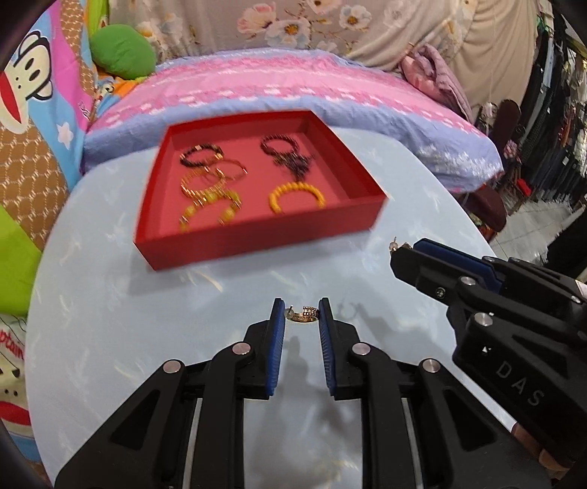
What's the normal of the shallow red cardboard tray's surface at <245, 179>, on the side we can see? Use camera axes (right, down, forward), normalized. (0.08, -0.59, -0.80)
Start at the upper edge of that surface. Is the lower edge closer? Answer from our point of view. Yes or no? yes
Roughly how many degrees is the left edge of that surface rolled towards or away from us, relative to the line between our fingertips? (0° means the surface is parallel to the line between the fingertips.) towards us by 5 deg
